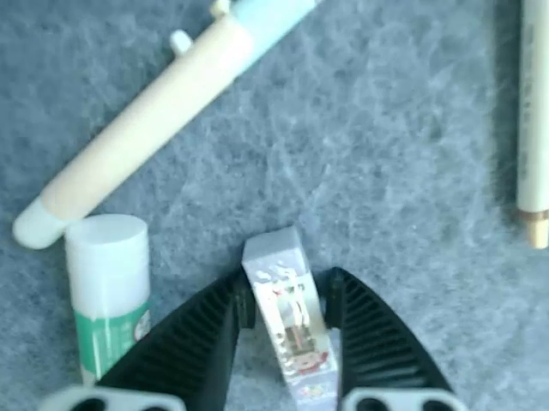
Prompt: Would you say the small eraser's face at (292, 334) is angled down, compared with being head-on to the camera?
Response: yes

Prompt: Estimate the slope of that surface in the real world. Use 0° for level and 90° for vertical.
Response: 2 deg

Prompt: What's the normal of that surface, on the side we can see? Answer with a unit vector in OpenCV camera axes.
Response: x=0.02, y=0.39, z=-0.92

